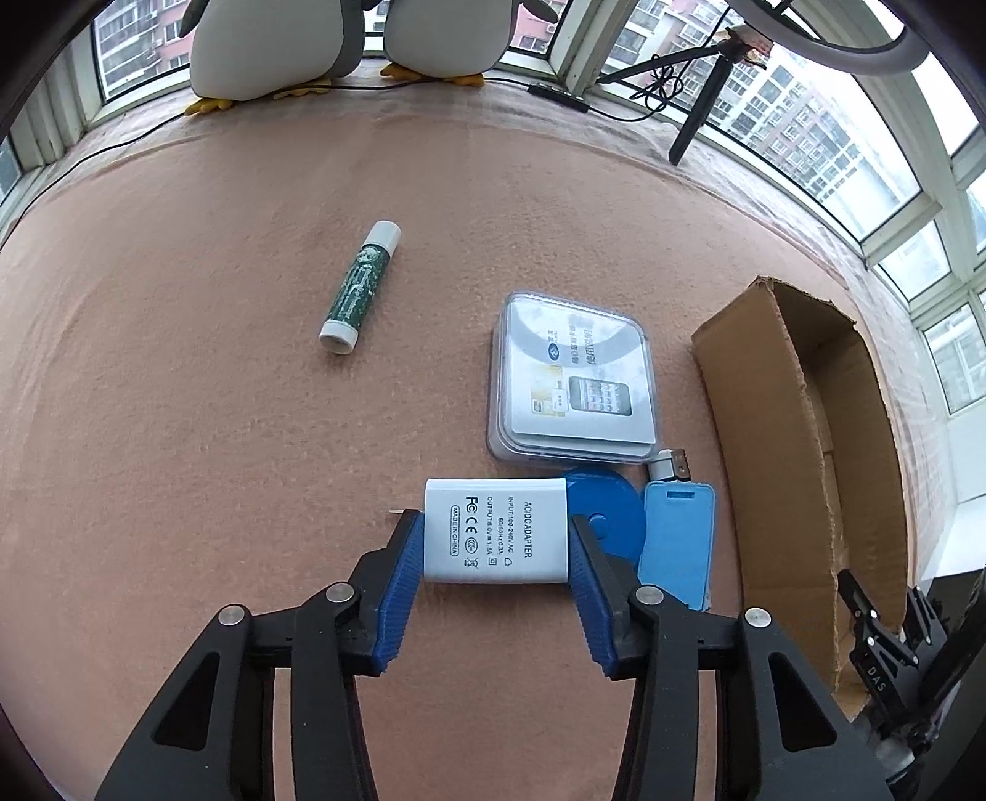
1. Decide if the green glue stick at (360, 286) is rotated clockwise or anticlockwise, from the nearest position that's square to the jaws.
Clockwise.
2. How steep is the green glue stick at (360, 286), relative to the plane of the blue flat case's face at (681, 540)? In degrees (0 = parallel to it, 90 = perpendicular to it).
7°.
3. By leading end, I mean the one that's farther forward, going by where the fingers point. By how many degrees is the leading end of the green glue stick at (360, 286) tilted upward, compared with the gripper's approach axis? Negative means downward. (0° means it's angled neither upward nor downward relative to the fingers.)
52
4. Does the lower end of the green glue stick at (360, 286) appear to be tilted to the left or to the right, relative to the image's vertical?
Left.
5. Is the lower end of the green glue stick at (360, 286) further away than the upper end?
No.
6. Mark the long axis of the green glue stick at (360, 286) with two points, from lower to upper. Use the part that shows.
(331, 352) and (392, 222)
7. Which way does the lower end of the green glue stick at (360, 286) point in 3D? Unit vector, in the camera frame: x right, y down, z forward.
x=-0.15, y=0.89, z=-0.42
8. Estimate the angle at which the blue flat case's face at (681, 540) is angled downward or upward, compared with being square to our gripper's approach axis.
Up by 32°.
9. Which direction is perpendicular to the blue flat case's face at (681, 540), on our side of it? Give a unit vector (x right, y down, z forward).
x=-0.07, y=-0.33, z=-0.94
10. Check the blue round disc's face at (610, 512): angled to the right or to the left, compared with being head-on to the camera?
Right.
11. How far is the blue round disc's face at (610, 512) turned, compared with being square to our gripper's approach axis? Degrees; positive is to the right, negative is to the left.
17
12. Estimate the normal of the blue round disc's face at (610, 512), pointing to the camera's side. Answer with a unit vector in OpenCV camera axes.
x=0.25, y=-0.36, z=-0.90
